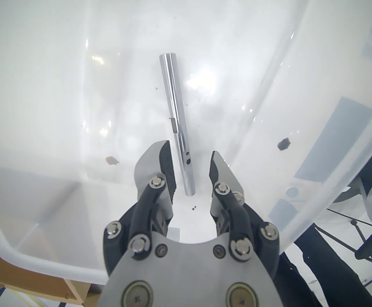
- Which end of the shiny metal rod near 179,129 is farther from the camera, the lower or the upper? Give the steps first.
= Ends: upper 166,53; lower 191,195
Axis, lower to upper (right, down, forward): (-0.15, -0.91, -0.39)
Result: lower
